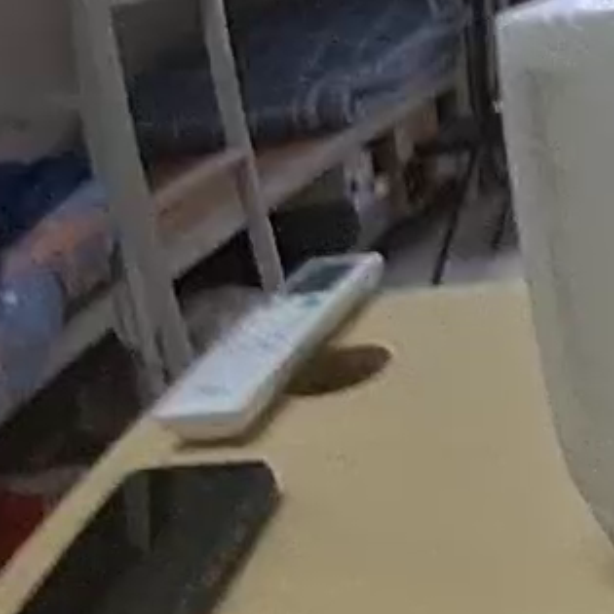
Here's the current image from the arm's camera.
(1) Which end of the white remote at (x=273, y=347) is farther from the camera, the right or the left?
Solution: The right end
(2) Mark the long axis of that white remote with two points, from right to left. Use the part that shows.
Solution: (x=376, y=248) and (x=174, y=449)
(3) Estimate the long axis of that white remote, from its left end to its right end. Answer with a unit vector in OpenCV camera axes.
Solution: [0.45, -0.37, 0.81]
